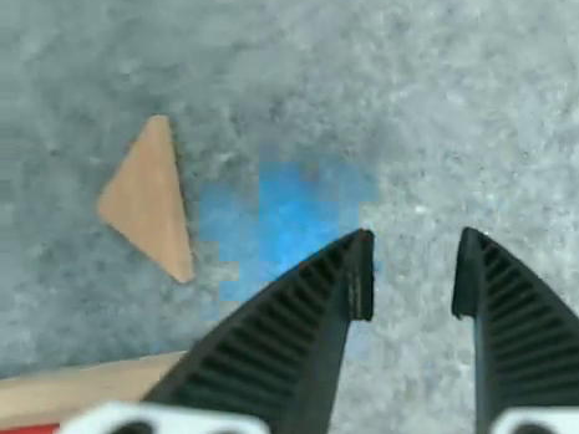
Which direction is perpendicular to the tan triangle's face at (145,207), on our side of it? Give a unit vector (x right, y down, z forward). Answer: x=-0.33, y=0.22, z=-0.92
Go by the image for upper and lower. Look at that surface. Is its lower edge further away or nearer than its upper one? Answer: Further away
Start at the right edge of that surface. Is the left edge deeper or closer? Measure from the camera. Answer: Deeper
